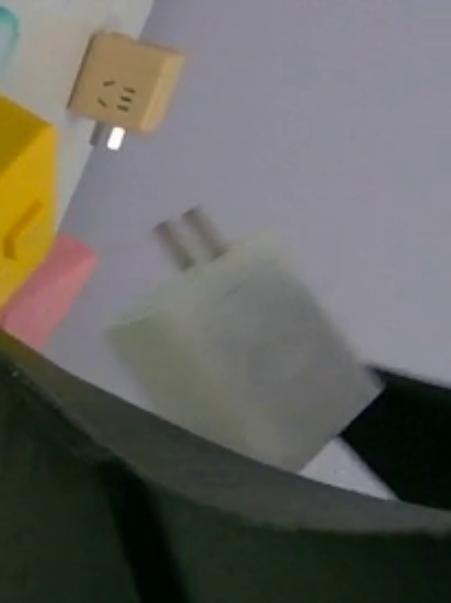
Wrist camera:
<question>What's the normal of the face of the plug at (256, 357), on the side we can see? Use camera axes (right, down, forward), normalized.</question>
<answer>(0.66, -0.20, -0.72)</answer>
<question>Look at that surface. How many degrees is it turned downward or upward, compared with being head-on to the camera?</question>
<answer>12 deg up.</answer>
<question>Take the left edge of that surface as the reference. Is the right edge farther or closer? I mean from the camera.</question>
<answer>Farther.</answer>
